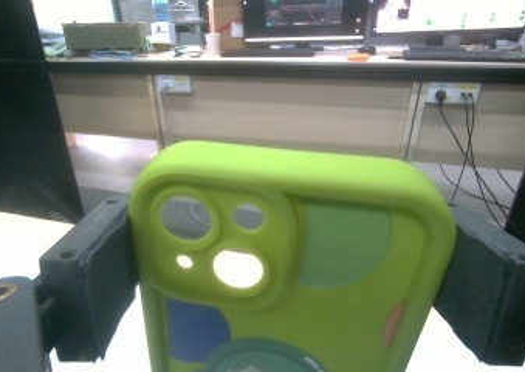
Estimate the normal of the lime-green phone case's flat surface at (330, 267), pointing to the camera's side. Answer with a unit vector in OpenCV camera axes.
[-0.05, 0.33, -0.94]
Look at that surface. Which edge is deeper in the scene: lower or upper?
the lower edge
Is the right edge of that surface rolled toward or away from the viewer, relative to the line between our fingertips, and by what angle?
toward the viewer by 6°
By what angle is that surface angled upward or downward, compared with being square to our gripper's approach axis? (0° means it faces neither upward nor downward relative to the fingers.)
downward by 2°
